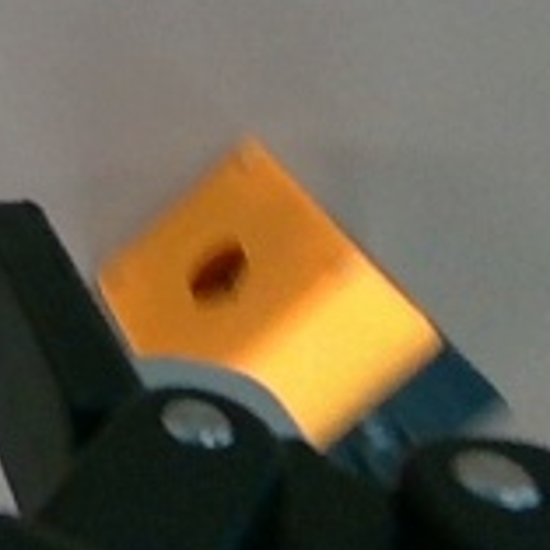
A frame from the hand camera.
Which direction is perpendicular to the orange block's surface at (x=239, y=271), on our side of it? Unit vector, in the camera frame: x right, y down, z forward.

(-0.56, -0.55, -0.62)

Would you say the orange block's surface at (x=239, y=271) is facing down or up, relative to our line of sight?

Up

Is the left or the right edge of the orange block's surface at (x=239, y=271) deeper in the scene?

Left

